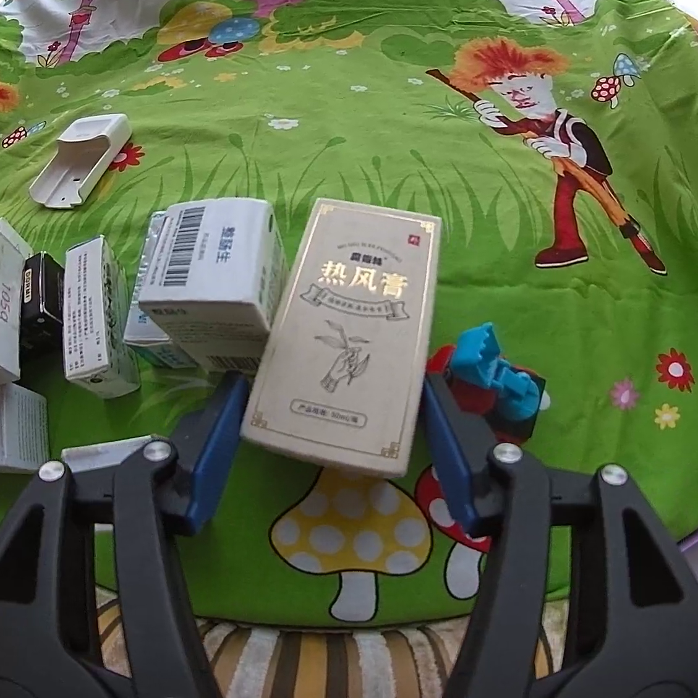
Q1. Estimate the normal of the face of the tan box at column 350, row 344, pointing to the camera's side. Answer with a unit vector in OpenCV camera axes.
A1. x=-0.01, y=-0.32, z=-0.95

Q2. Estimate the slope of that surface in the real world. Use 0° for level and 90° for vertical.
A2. 2°

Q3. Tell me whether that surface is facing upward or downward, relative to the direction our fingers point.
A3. upward

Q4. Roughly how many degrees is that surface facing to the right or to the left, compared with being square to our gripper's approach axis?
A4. 4° to the left

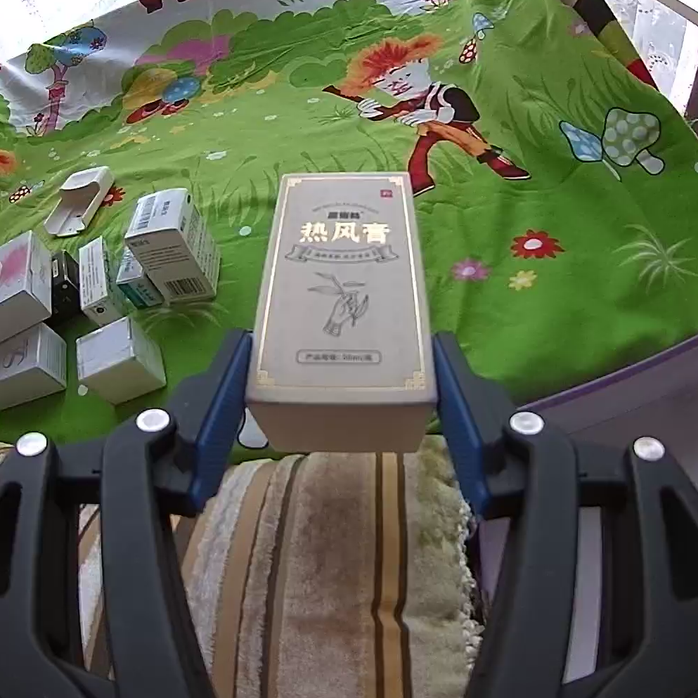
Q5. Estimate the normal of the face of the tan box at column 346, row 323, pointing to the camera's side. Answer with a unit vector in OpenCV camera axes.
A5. x=-0.03, y=-0.51, z=-0.86

